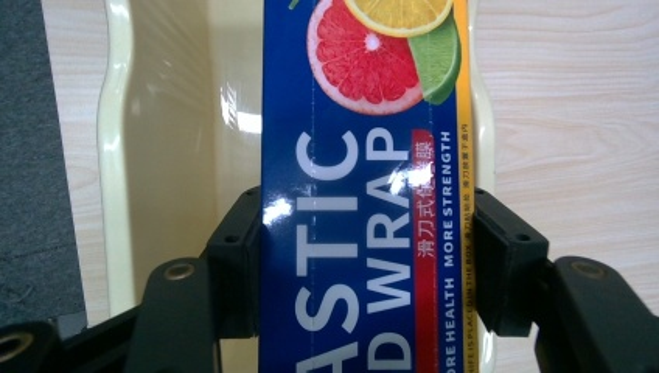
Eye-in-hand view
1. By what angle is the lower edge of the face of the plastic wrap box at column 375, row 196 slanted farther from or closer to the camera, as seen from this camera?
closer by 2°
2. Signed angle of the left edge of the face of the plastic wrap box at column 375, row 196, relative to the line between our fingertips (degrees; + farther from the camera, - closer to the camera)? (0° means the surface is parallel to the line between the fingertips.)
-2
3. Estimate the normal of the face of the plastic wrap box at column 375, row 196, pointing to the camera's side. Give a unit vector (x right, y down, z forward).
[0.03, -0.07, -1.00]
